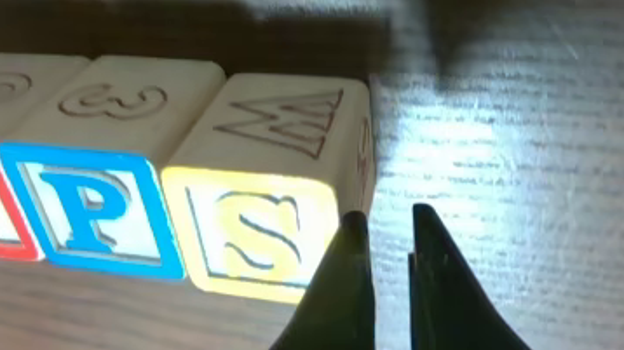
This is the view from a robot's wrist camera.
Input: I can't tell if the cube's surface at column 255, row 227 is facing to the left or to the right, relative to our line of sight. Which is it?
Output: left
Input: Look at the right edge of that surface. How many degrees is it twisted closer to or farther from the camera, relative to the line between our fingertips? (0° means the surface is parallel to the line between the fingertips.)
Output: 6 degrees closer
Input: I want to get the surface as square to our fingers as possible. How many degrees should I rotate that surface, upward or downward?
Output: turn it 4 degrees up
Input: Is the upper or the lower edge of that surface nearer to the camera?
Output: upper
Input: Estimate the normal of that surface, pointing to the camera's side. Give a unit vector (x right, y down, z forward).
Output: (-0.21, 0.65, -0.73)
